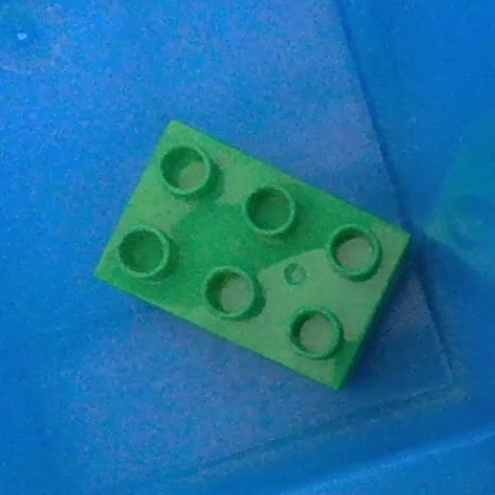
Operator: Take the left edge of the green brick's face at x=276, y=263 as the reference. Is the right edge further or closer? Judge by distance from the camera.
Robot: Closer.
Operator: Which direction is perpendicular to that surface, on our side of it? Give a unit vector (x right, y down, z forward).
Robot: x=-0.20, y=-0.14, z=-0.97
